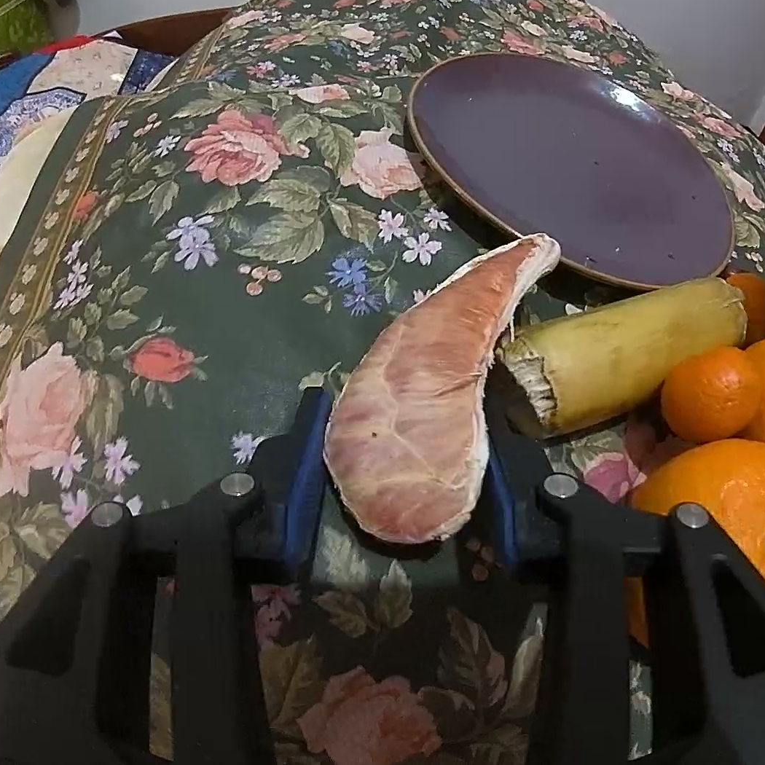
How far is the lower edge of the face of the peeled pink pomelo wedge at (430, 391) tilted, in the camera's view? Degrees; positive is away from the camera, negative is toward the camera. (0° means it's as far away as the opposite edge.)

-37

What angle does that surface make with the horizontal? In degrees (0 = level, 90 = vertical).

26 degrees

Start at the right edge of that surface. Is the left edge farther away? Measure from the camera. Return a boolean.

true

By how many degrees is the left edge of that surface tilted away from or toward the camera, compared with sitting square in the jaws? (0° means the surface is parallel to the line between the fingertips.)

away from the camera by 16 degrees

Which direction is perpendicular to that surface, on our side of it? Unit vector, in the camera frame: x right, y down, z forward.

(-0.29, -0.60, -0.74)

